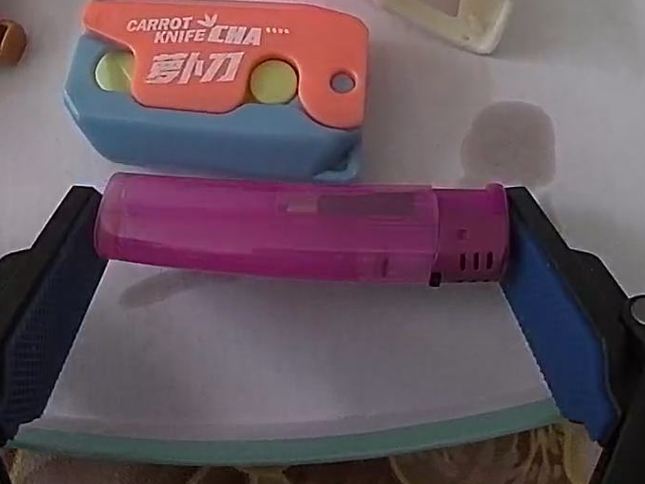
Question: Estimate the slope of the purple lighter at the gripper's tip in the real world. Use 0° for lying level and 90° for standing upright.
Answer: 2 degrees

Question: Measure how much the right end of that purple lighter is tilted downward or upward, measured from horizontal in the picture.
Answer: 2 degrees downward

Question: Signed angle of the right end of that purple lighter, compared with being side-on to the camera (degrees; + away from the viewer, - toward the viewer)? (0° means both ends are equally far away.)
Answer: -7

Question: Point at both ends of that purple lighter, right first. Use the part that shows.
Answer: (507, 233) and (96, 217)

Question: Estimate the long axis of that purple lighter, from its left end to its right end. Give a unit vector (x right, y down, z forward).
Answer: [1.00, 0.04, -0.07]

